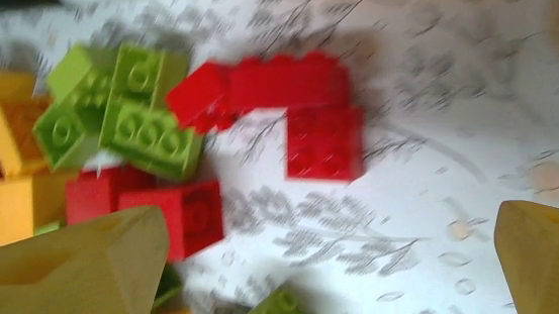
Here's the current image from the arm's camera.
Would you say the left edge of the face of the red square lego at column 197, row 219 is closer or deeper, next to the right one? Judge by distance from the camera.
Closer
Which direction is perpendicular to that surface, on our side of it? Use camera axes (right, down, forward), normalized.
(0.88, -0.07, -0.48)
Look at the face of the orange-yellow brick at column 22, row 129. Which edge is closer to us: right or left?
Left
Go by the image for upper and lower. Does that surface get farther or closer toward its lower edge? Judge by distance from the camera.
Closer
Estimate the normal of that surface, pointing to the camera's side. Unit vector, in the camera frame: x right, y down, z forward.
(0.60, -0.51, -0.62)
